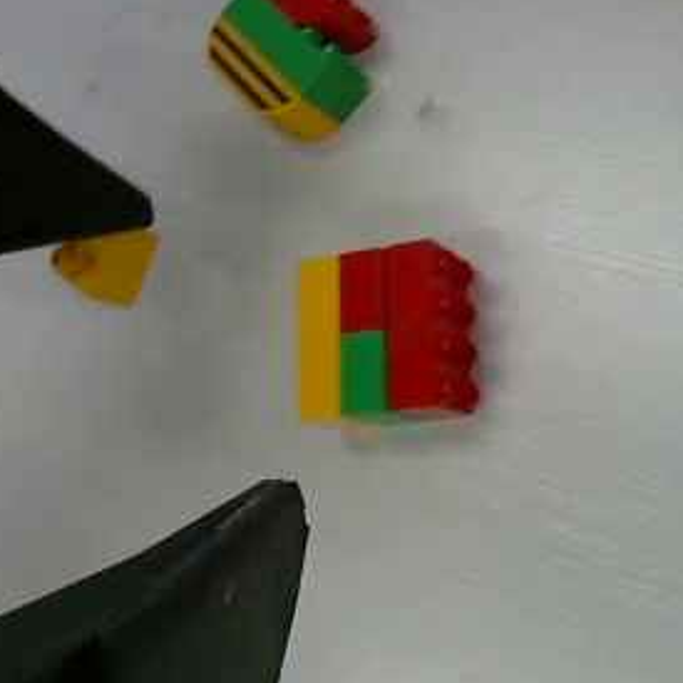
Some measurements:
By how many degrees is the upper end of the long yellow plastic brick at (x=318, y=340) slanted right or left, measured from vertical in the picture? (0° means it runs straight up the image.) 1° left
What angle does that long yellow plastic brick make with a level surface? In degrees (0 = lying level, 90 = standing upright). 0°
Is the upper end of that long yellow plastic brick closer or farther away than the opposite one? farther away
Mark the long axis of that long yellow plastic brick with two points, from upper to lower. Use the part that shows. (x=317, y=256) and (x=319, y=423)
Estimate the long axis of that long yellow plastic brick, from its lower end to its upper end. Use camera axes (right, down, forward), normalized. (-0.01, -0.97, 0.24)
